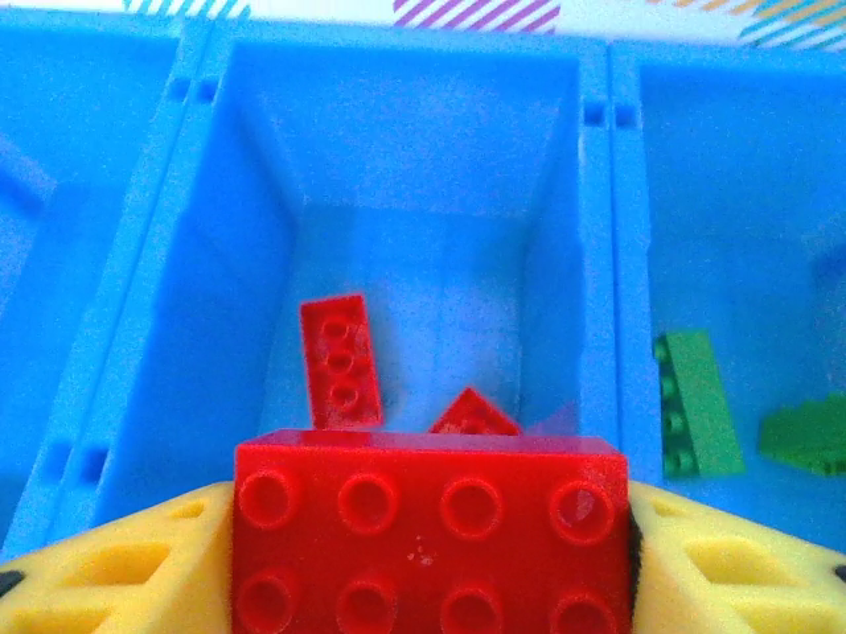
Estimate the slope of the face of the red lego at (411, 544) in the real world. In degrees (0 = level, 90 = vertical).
16 degrees
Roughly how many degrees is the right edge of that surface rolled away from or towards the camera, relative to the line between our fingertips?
towards by 2 degrees
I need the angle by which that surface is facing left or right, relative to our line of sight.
left by 4 degrees
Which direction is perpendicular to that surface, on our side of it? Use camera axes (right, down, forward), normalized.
(-0.04, -0.05, -1.00)
